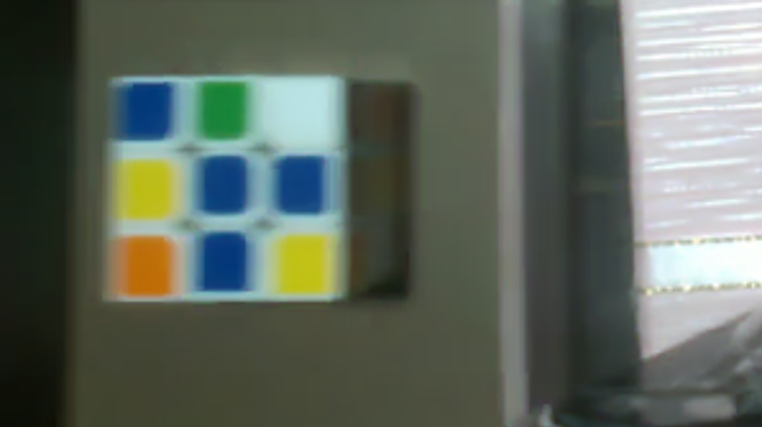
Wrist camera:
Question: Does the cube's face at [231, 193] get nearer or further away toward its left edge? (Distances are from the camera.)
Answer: Further away.

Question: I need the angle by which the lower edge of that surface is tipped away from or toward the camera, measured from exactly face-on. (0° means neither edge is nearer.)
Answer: 4 deg away from the camera.

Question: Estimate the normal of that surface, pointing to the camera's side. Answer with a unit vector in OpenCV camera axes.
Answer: [-0.32, 0.08, -0.94]

